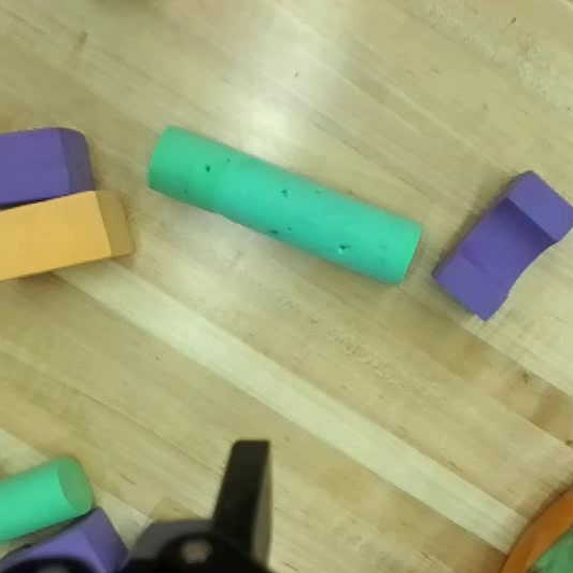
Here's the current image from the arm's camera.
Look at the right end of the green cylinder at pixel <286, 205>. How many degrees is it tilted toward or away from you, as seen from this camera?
10 deg toward

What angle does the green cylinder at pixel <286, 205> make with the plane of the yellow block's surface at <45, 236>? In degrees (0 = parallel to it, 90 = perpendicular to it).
4 deg

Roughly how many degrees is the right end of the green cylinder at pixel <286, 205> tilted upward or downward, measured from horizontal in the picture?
24 deg down

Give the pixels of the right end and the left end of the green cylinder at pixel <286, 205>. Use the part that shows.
<411, 260> and <155, 148>

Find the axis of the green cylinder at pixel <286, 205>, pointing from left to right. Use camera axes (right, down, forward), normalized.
x=0.91, y=0.40, z=-0.14

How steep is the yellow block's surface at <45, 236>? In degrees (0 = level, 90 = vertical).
5 deg

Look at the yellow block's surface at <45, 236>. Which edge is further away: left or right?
left

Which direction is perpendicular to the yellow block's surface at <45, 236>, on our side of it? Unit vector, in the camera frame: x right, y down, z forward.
x=-0.13, y=0.14, z=-0.98

